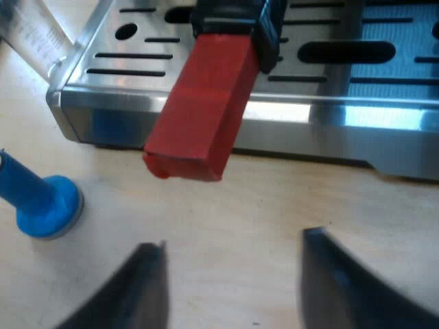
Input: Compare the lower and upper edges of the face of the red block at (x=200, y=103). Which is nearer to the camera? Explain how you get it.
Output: Normal (right, down, forward): (-0.26, -0.47, -0.84)
Result: Lower.
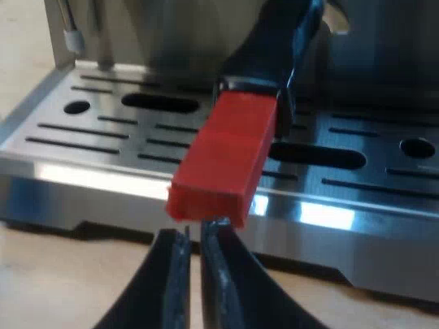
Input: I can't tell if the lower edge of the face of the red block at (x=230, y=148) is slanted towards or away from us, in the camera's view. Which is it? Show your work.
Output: Normal (right, down, forward): (-0.02, -0.73, -0.68)
Result: Towards.
